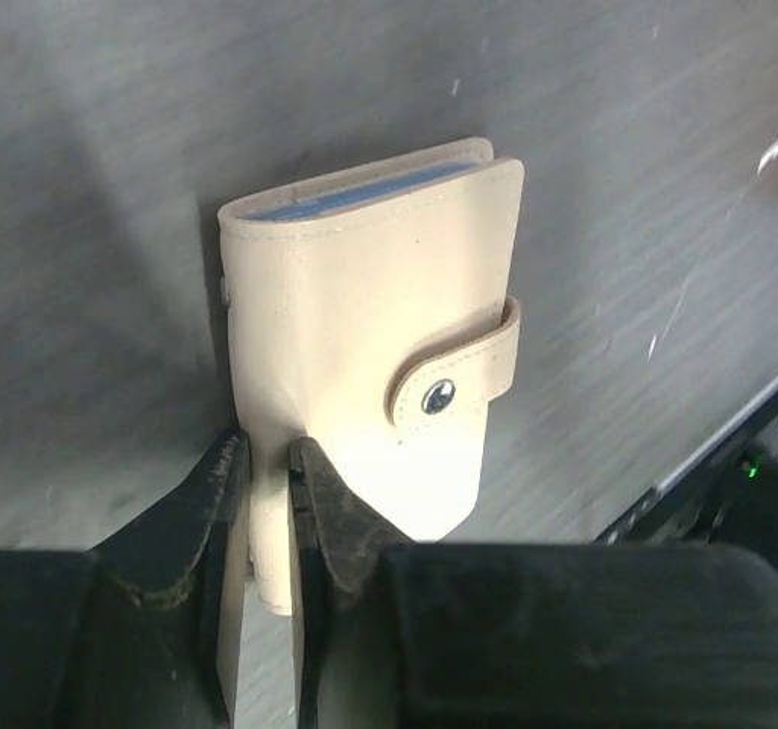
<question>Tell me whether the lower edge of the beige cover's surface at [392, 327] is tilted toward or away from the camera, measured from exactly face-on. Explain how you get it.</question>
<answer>Normal (right, down, forward): [0.65, 0.38, -0.66]
Result: Away</answer>
